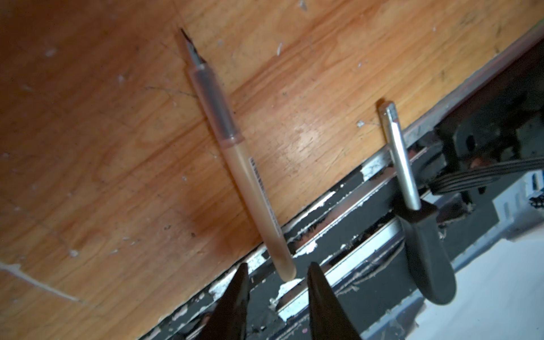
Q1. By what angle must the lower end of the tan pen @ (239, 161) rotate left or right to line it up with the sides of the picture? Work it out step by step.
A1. Ends: lower (291, 280); upper (182, 29)
Result: Turn it left by 24 degrees.

